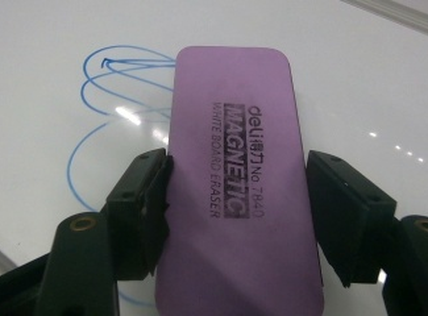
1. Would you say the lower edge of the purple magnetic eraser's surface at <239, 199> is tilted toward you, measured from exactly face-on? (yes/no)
yes
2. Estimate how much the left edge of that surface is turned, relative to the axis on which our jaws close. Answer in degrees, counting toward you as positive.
0
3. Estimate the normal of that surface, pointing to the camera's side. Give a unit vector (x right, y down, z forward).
(0.03, -0.40, -0.92)
